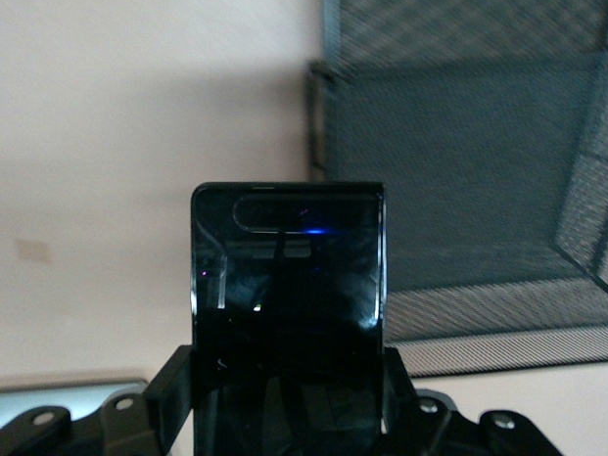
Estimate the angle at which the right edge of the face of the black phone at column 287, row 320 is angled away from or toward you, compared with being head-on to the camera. Toward me by 6 deg
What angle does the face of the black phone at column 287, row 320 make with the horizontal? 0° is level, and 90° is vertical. 23 deg
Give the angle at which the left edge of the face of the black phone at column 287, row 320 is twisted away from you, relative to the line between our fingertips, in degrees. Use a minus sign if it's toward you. 2
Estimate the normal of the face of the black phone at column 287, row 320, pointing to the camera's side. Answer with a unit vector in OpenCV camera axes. (-0.06, 0.05, -1.00)
